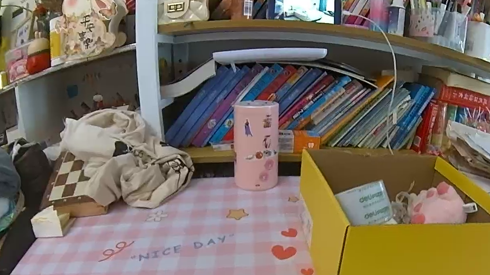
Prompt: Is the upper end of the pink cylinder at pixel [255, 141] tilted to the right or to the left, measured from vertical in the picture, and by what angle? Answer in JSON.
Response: {"direction": "right", "degrees": 2}

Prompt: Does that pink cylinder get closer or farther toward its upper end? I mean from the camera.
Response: Closer

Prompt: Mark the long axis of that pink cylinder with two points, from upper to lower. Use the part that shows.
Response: [257, 92] and [253, 190]

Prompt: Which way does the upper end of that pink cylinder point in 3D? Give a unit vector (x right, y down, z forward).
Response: x=0.01, y=-0.97, z=-0.23

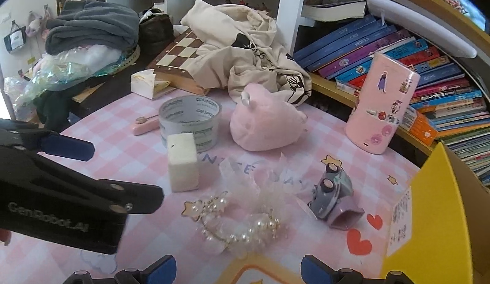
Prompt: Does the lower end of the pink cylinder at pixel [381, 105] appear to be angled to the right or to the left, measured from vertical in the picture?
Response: Left

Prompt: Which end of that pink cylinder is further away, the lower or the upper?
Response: The lower end

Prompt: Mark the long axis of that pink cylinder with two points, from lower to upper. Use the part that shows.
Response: [361, 148] and [398, 62]

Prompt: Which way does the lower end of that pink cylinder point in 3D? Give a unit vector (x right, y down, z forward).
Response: x=-0.13, y=0.82, z=0.56

